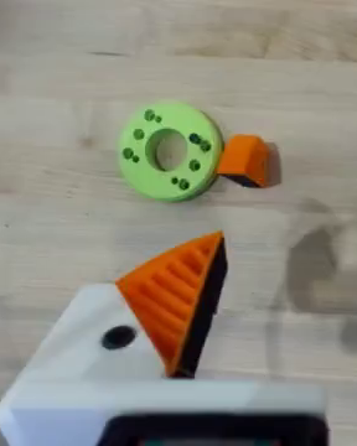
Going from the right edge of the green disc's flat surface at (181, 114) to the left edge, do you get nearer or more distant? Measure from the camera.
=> more distant
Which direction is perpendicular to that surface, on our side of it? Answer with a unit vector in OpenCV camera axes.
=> (-0.35, -0.04, -0.94)
